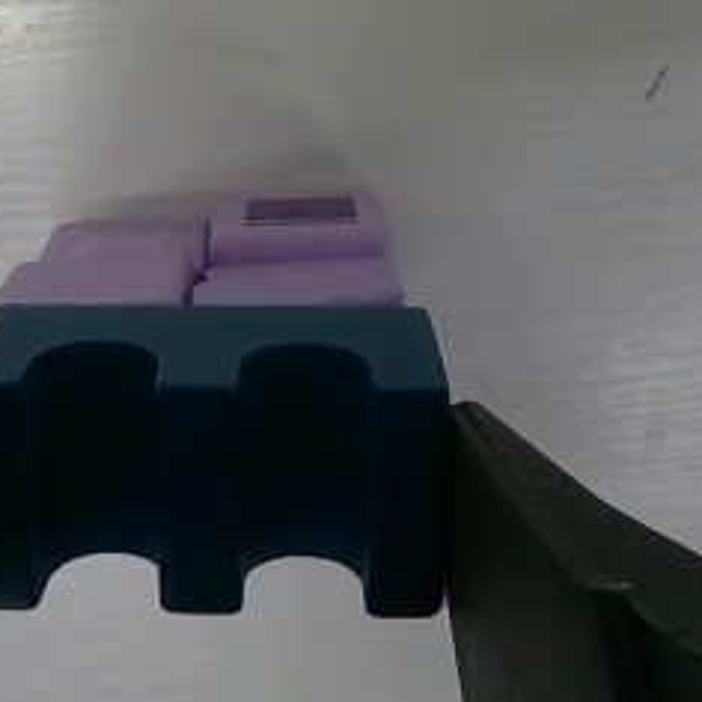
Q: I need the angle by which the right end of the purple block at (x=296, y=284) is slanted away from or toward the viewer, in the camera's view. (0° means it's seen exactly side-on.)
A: 3° away
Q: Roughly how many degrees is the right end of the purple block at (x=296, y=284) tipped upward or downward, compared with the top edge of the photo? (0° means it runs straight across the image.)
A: 2° up
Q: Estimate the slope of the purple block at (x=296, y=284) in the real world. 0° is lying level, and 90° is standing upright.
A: 2°
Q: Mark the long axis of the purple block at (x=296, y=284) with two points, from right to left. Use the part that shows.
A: (x=402, y=280) and (x=191, y=288)
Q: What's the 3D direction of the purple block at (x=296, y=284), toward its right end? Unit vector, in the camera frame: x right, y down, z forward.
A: (0.99, -0.05, 0.09)
